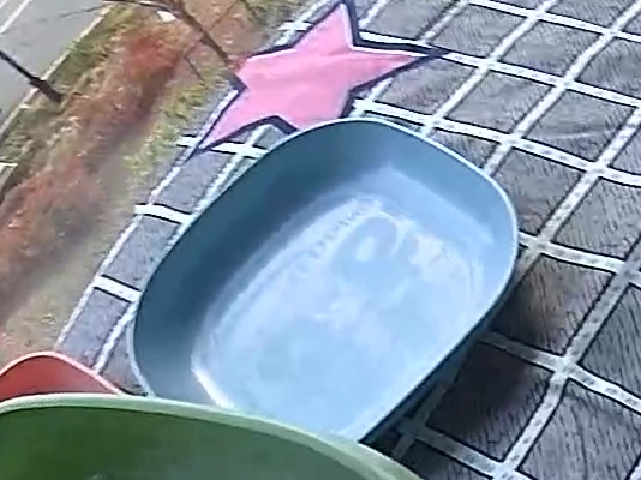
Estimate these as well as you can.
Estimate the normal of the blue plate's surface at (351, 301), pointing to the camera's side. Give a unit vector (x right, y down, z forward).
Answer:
(-0.46, -0.55, -0.69)
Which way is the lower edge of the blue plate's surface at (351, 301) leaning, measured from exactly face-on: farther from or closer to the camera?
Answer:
closer
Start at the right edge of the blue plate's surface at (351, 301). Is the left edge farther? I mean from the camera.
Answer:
yes
